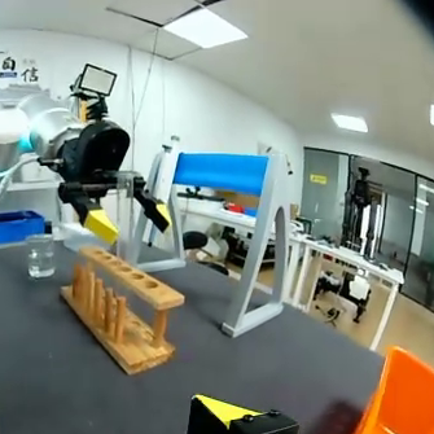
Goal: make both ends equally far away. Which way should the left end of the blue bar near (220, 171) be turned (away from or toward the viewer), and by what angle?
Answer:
turn it 41° toward the viewer
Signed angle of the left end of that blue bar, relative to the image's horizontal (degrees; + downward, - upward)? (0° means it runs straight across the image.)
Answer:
-5
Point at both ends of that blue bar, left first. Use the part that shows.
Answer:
(173, 168) and (267, 177)
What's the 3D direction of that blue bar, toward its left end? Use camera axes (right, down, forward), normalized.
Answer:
x=-0.76, y=-0.17, z=0.63
